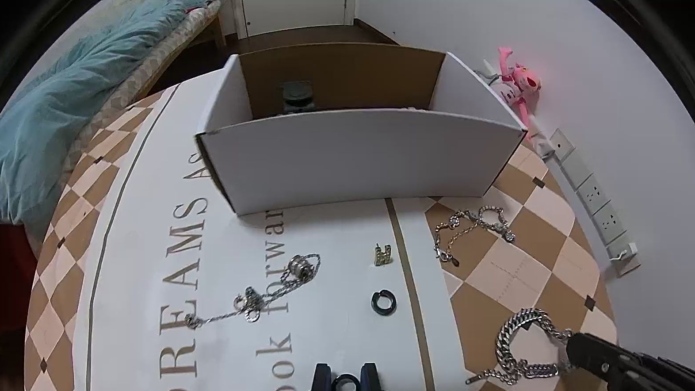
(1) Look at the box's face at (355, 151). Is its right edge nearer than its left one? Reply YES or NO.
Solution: NO
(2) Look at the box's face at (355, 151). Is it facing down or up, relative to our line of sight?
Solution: down
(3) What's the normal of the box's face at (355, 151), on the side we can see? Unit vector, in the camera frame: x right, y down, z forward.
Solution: [0.16, 0.77, -0.61]
